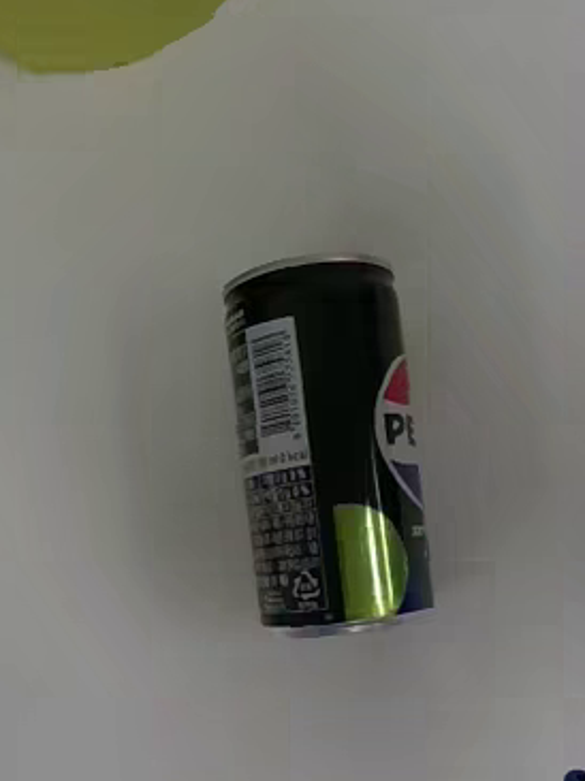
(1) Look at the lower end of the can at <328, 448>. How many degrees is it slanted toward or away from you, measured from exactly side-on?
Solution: 6° toward me
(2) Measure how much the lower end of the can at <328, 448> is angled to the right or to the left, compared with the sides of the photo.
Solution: 5° to the right
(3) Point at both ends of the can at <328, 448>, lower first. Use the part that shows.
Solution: <345, 632> and <309, 256>
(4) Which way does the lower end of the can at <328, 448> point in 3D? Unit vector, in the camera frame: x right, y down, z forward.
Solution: x=0.10, y=0.98, z=-0.17
